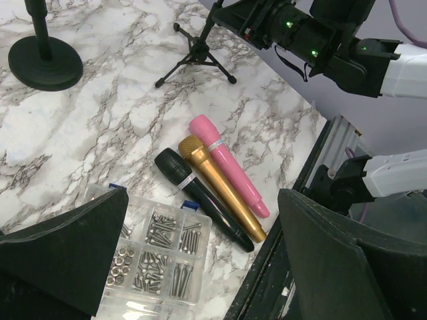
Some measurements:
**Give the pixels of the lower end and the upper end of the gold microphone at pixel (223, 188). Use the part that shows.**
(263, 240) and (185, 138)

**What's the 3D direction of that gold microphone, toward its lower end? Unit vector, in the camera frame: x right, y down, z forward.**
[0.61, 0.79, 0.02]

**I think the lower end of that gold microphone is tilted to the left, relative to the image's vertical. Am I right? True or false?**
False.

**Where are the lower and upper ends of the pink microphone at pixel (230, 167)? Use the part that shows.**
(266, 217) and (195, 117)

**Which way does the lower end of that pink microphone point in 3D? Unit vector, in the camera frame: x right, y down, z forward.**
[0.58, 0.82, -0.01]

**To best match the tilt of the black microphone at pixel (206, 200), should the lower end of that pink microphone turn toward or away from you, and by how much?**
Turn it away from me by 6°.

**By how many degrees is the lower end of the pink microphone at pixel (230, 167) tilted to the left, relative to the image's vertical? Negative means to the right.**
-35

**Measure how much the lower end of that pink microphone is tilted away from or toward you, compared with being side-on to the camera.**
Away from me by 3°.

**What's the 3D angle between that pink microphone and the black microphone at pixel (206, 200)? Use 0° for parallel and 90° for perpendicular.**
9°.

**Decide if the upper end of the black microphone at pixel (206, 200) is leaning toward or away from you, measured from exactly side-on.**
Toward me.

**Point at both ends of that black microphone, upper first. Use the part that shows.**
(161, 152) and (253, 250)

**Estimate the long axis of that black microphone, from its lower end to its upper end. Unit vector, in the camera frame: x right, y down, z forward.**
[-0.67, -0.74, -0.09]

